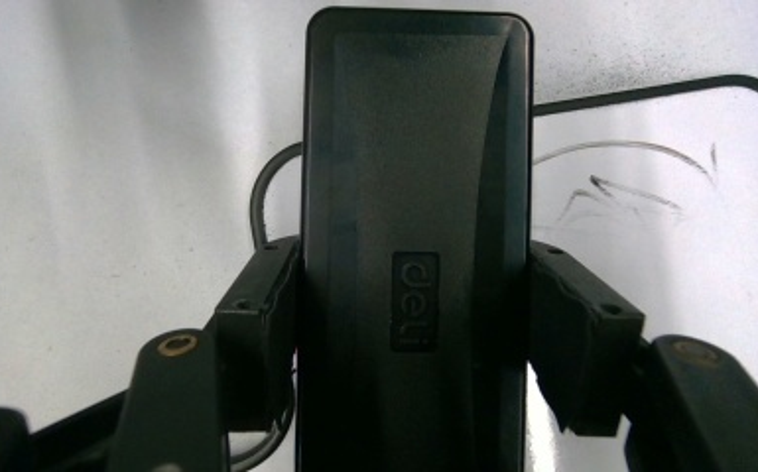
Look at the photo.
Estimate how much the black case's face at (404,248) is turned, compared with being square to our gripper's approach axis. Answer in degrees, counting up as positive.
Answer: 20
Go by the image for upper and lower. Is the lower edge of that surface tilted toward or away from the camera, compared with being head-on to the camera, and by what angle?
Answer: 0°
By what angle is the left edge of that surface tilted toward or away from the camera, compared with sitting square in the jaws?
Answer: 1° away from the camera
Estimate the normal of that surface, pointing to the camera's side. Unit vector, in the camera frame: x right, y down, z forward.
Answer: x=0.03, y=-0.03, z=-1.00
